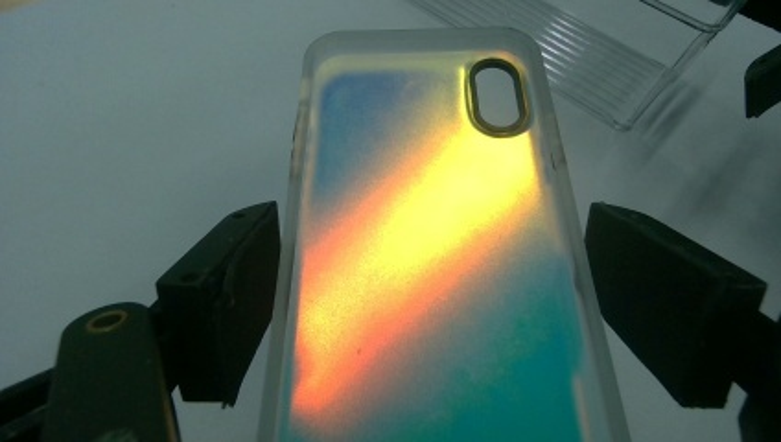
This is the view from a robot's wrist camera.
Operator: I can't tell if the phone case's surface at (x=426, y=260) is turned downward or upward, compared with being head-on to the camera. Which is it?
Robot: upward
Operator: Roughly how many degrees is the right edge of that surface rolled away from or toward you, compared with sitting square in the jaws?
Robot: 1 deg toward me
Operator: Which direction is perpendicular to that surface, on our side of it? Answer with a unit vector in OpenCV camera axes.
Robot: x=-0.01, y=-0.44, z=-0.90
